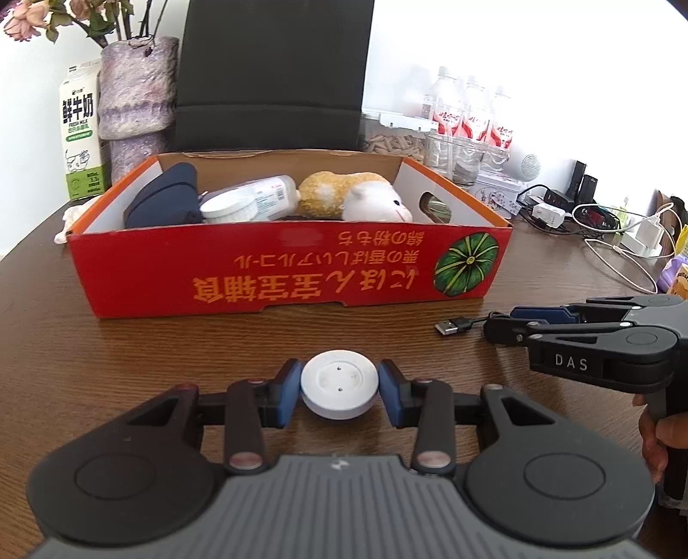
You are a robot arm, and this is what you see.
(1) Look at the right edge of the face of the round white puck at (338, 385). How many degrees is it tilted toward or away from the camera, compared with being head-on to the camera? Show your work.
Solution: Normal (right, down, forward): [-0.01, -0.71, -0.70]
Result: 2° toward the camera.
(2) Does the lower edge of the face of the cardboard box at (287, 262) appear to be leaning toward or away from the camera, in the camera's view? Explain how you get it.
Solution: Normal (right, down, forward): [0.23, 0.61, -0.76]
Result: Away from the camera.
